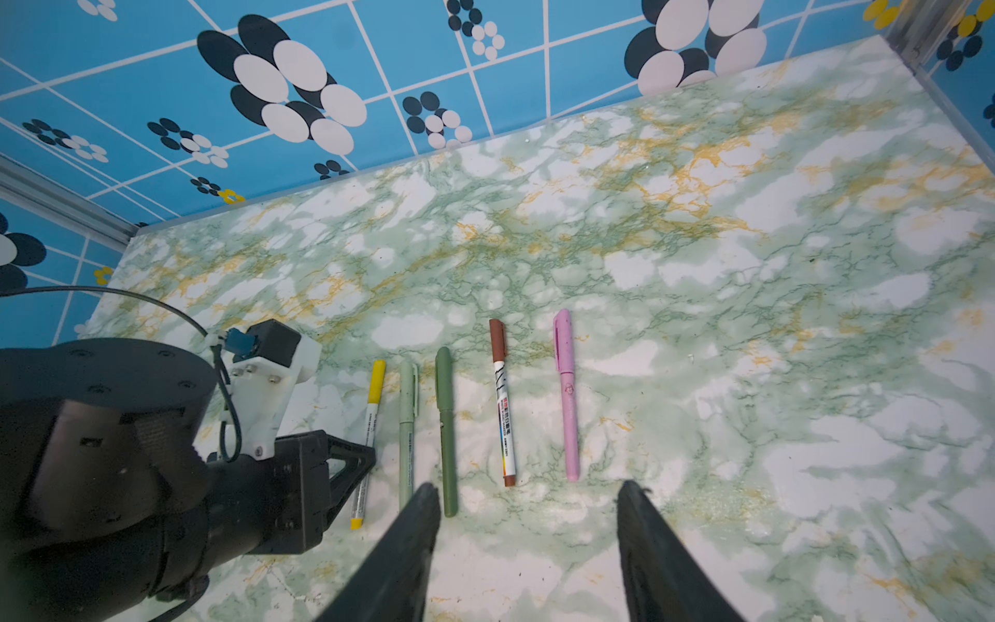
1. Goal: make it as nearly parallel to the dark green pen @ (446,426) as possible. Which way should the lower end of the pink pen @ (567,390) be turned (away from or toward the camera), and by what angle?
0 deg
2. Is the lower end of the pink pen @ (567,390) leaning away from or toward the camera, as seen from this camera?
toward
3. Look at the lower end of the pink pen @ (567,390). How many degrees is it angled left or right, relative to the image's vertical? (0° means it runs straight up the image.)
right by 4 deg
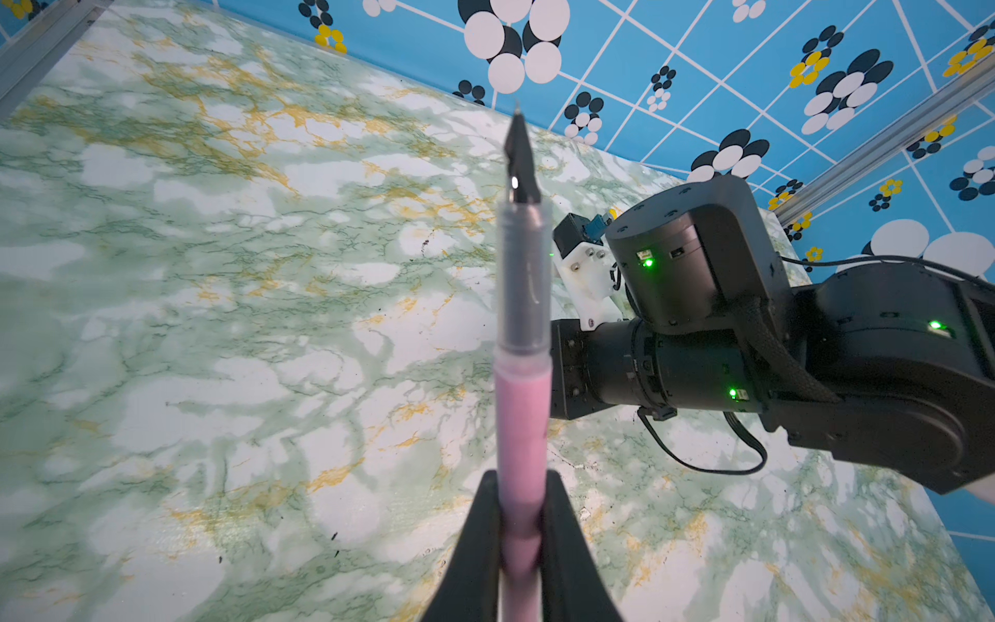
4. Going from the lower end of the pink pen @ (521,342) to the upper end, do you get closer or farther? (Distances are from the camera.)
closer
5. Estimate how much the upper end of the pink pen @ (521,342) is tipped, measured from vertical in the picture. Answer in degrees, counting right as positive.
0
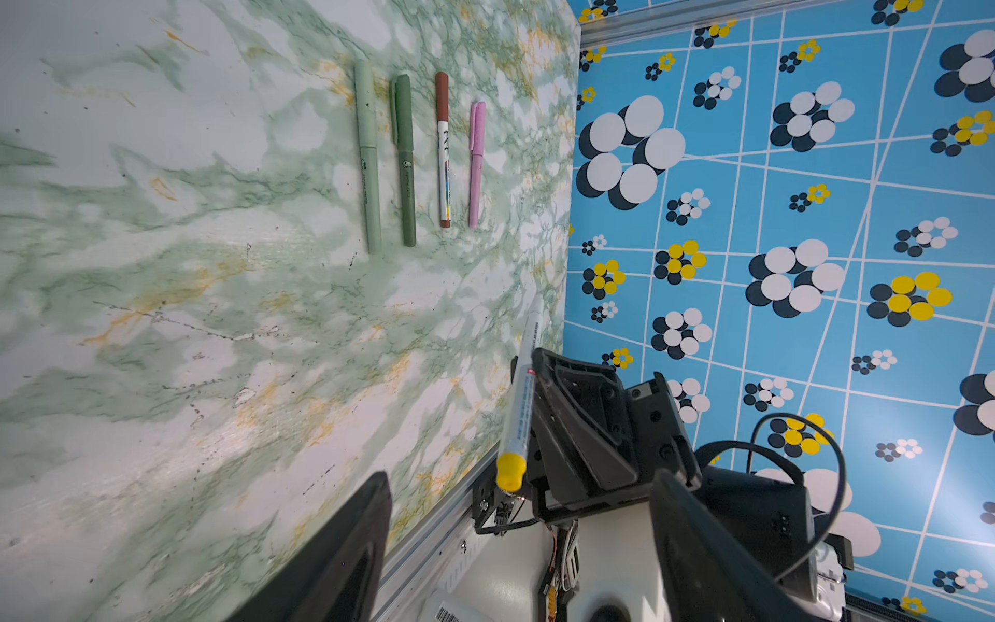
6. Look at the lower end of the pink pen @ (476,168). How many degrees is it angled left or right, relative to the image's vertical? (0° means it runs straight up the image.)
left by 2 deg
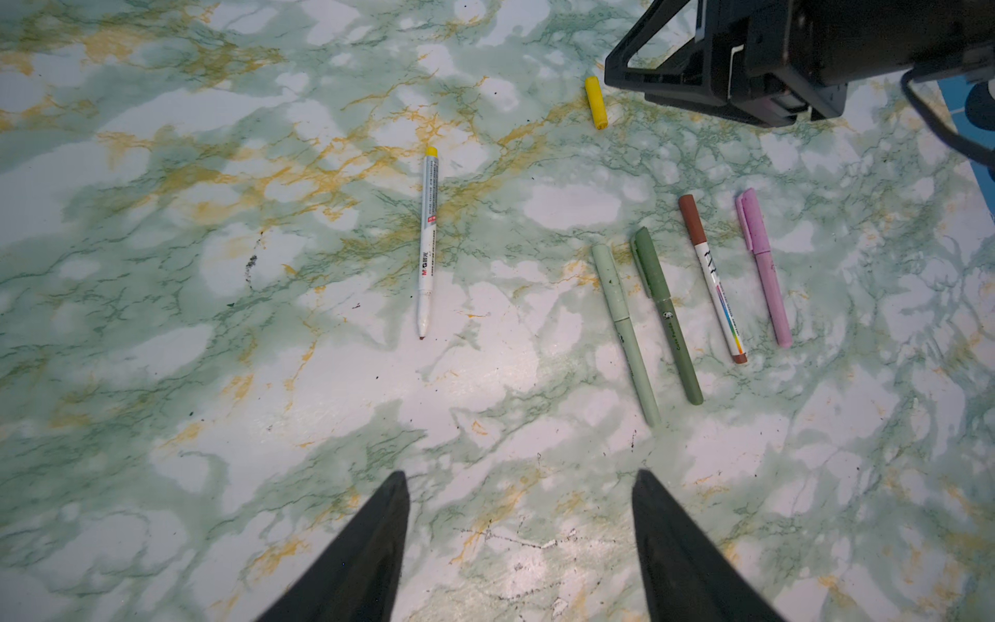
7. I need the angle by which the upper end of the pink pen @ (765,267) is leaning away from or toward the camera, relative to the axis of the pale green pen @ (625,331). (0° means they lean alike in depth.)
away by 6 deg
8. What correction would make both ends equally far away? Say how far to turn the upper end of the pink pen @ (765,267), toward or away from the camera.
turn it toward the camera by 2 deg
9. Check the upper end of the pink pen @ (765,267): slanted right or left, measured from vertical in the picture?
left
